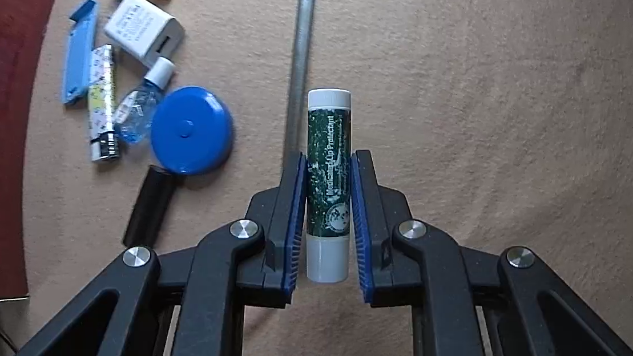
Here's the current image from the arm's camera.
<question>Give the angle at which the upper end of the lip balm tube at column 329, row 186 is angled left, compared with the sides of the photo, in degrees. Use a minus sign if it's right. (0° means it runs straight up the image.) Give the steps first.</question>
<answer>Ends: upper column 330, row 88; lower column 327, row 283
Result: -1</answer>
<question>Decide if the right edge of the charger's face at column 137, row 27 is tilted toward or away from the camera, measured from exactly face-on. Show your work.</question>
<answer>Normal (right, down, forward): x=-0.12, y=-0.06, z=-0.99
Result: toward</answer>
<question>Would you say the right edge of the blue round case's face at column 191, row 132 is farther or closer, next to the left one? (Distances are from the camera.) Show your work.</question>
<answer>Normal (right, down, forward): x=-0.11, y=-0.02, z=-0.99
Result: closer</answer>
